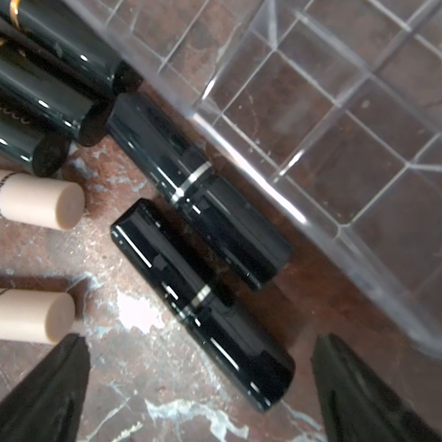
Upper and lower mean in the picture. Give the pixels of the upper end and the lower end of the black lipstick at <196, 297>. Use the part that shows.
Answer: <124, 213> and <281, 397>
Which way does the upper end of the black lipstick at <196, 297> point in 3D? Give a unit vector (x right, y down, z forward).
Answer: [-0.70, -0.71, 0.00]
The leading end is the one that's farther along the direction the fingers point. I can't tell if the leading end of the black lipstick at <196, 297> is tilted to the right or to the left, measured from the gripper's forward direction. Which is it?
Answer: to the left
